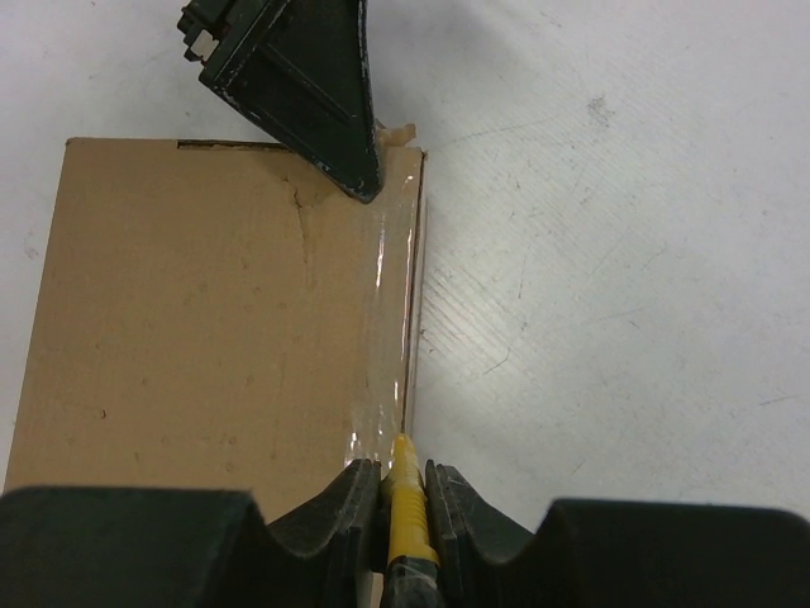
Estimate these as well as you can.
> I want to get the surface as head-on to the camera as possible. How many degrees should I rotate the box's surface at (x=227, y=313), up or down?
turn it 10 degrees down
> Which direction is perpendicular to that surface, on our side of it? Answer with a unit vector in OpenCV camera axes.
(-0.05, -0.17, -0.98)
